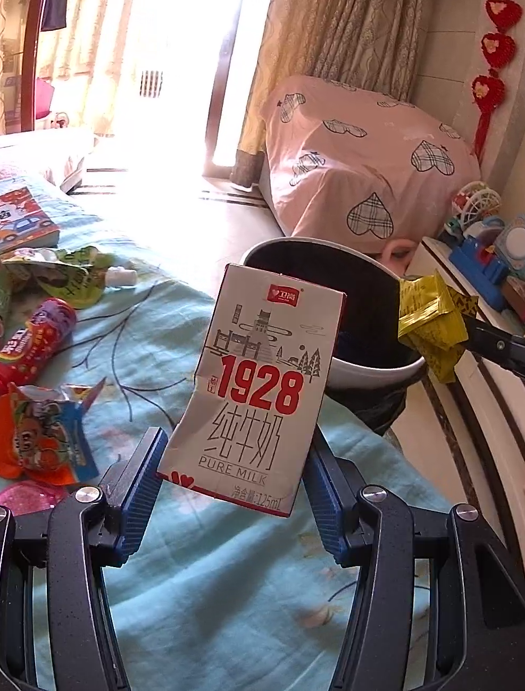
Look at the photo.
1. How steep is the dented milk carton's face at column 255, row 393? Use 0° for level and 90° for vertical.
27°
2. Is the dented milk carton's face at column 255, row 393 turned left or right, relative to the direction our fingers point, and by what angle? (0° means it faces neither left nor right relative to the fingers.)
left by 6°
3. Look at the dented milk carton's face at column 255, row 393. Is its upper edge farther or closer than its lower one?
farther
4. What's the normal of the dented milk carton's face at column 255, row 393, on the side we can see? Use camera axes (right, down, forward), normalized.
[0.03, -0.33, -0.94]
